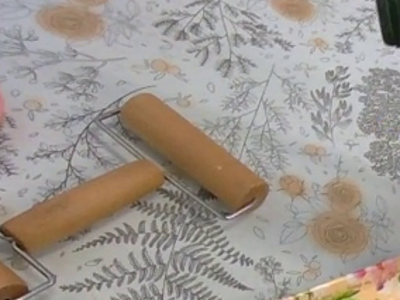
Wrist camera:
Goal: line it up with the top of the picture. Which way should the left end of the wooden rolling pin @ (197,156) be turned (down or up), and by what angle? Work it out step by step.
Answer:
Ends: left (126,101); right (259,205)
Result: Turn it 38 degrees down.
